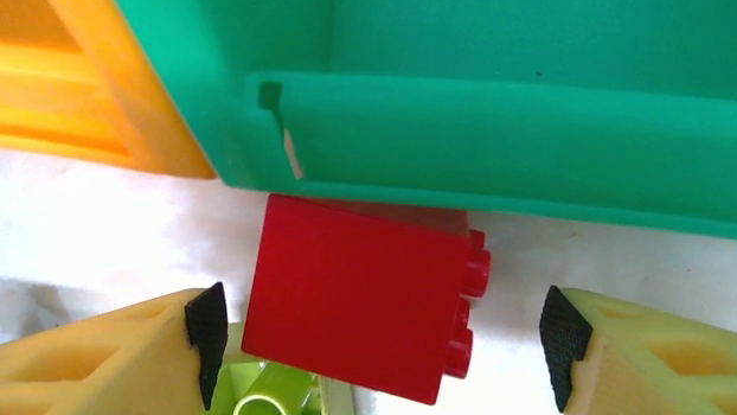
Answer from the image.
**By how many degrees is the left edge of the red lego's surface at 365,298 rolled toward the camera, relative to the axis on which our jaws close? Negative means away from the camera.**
-9

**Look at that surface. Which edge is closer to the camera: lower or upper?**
upper

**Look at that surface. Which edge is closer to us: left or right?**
right

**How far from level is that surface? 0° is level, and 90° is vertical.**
2°

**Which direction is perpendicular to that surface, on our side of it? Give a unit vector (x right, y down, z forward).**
(-0.18, 0.17, -0.97)

